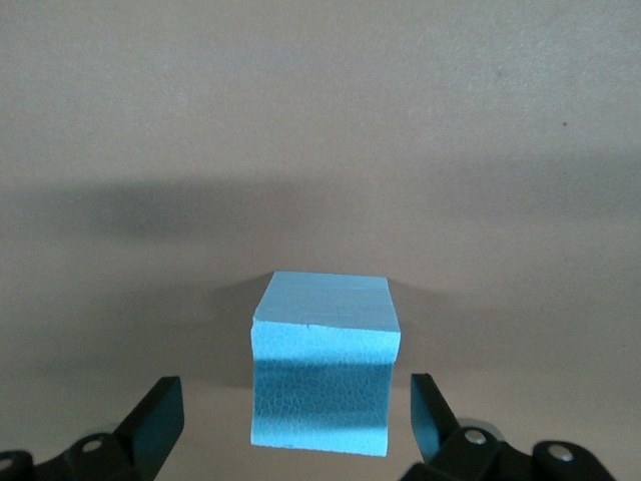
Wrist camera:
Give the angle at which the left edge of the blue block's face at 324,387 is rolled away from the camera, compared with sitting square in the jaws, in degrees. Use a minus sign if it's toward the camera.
4

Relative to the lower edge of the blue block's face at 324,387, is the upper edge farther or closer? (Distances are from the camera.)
Closer

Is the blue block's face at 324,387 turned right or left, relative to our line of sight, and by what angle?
Left by 4 degrees

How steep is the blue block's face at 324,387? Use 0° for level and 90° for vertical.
4 degrees

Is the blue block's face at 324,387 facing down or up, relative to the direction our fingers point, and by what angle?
Down by 4 degrees

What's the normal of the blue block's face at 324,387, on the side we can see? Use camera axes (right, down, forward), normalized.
(-0.07, 0.18, -0.98)

